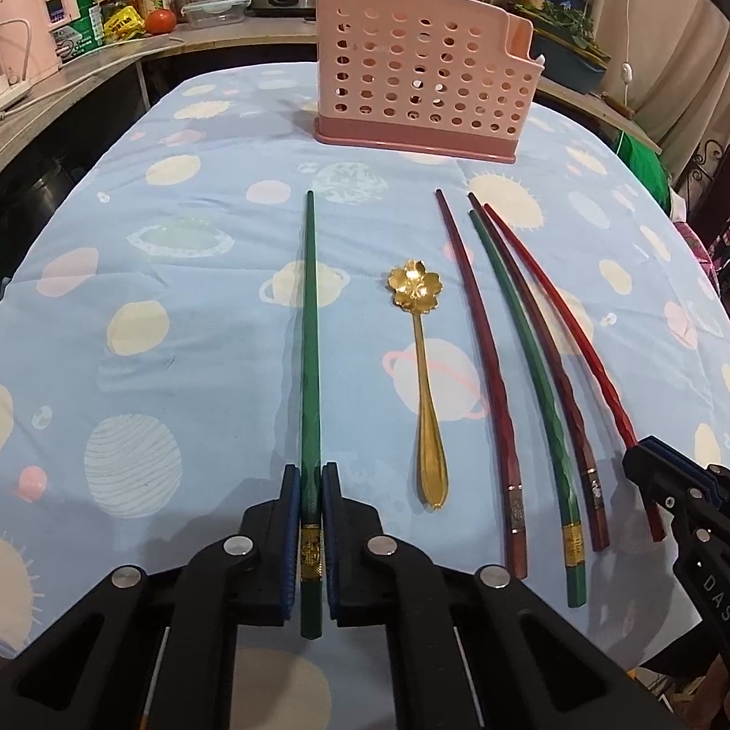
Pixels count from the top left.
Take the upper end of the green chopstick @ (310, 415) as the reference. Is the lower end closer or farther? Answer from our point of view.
Closer.

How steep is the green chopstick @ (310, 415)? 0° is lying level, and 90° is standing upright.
6 degrees.

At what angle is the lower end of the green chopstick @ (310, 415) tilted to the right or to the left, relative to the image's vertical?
0 degrees.

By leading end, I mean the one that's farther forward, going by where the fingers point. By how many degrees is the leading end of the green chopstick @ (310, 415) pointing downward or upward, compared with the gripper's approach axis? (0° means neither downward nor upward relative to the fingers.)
42 degrees up.

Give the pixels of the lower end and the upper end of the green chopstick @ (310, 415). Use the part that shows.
(311, 639) and (309, 190)

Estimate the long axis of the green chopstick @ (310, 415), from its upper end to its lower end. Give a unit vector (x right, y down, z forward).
x=0.09, y=0.82, z=-0.56

